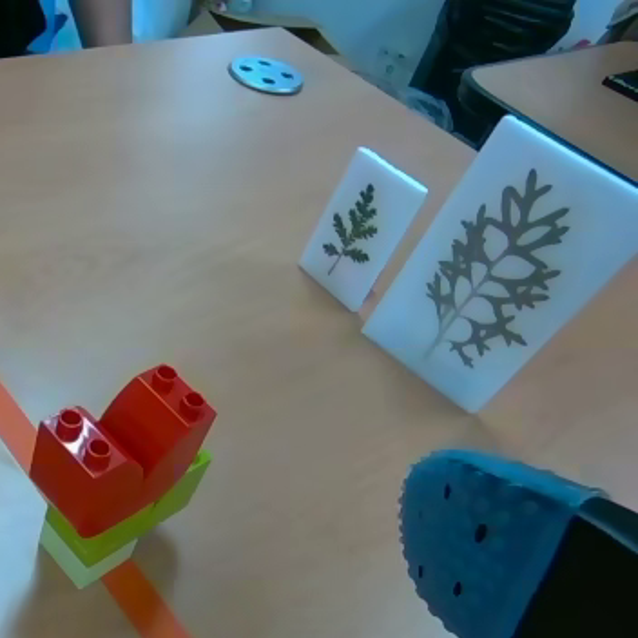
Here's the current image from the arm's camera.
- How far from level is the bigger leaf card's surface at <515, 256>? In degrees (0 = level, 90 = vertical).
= 88°
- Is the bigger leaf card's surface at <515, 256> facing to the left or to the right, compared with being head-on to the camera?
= Left
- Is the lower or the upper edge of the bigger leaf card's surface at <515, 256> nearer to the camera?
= Upper
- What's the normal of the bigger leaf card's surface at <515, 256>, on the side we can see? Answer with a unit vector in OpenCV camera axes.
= [-0.53, 0.31, -0.78]
